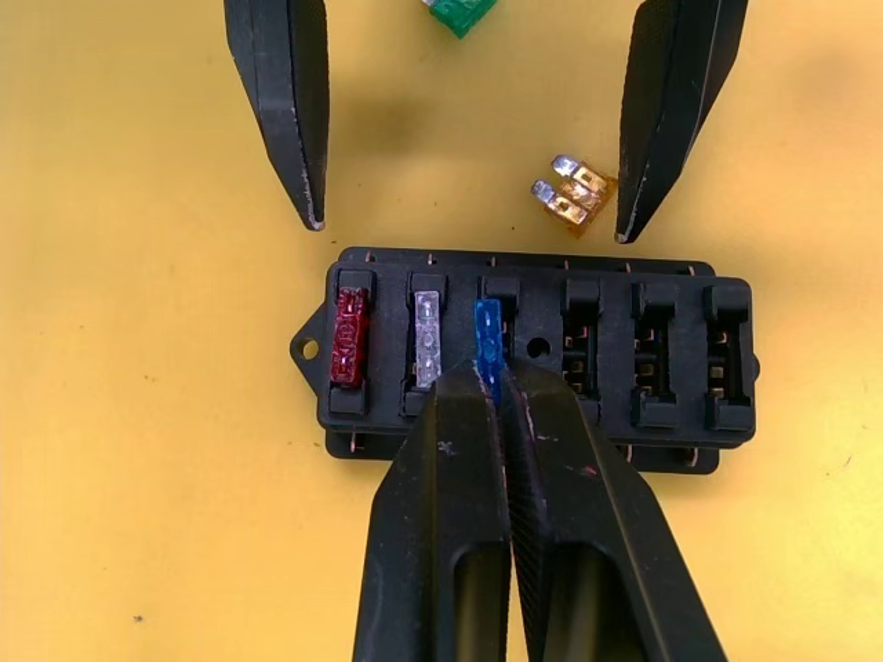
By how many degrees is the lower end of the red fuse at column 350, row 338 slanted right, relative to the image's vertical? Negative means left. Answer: -6
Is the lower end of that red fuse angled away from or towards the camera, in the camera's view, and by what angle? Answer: towards by 7°
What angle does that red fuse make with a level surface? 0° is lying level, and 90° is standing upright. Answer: 1°
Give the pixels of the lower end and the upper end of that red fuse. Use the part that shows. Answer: column 344, row 388 and column 356, row 288
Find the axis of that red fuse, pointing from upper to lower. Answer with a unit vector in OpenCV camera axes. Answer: x=-0.08, y=0.98, z=-0.16
